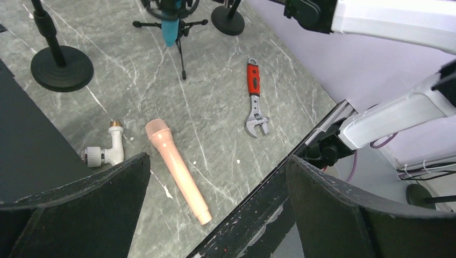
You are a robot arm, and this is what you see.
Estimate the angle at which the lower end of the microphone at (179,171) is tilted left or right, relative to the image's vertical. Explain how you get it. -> Ends: lower (207,222); upper (151,121)
Result: Right by 29°
